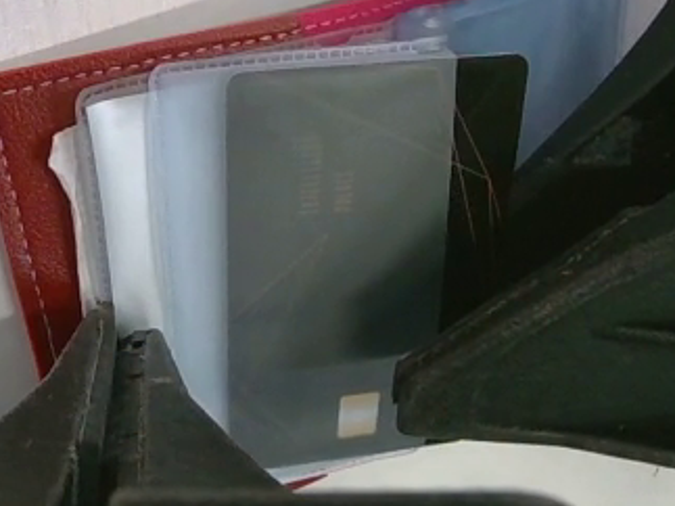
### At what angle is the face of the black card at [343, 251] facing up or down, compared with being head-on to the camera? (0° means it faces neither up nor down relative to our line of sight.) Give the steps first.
Normal (right, down, forward): [0.36, 0.38, -0.85]
Result: 24 degrees down

